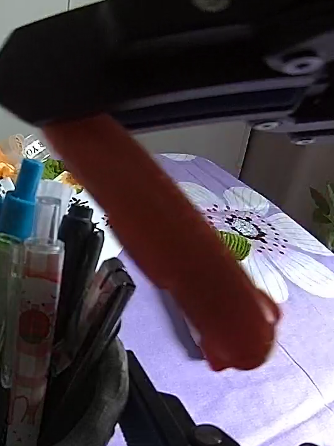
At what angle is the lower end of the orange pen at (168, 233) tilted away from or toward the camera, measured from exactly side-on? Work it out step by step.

Ends: lower (258, 367); upper (63, 110)
Axis, upper to lower (right, down, forward): [0.62, 0.78, -0.09]
Result: 5° toward the camera

